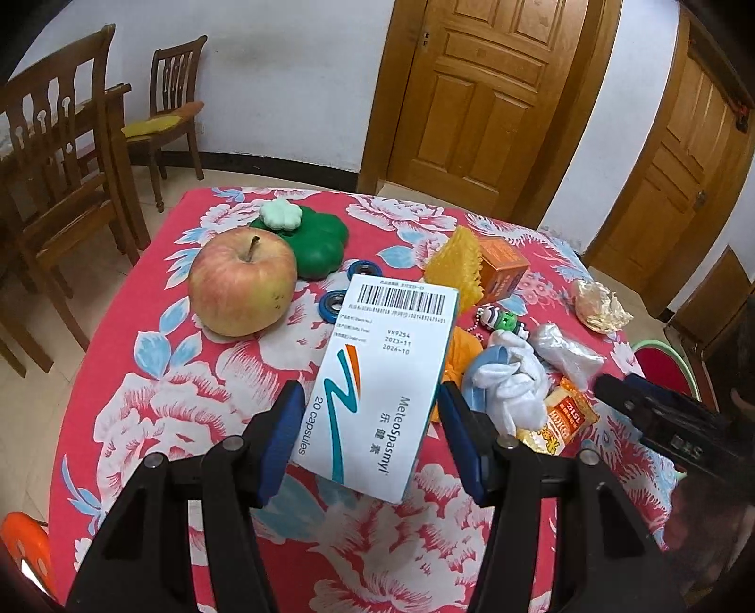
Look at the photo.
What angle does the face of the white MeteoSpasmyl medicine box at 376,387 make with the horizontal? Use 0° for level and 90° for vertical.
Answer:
30 degrees
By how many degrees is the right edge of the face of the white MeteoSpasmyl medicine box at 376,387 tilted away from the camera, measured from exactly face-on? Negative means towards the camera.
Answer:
-15
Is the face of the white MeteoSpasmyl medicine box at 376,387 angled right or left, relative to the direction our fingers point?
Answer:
left
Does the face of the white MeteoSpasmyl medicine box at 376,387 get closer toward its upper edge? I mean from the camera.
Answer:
no
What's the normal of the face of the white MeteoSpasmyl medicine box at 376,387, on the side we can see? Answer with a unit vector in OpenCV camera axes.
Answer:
(-0.26, -0.41, -0.87)
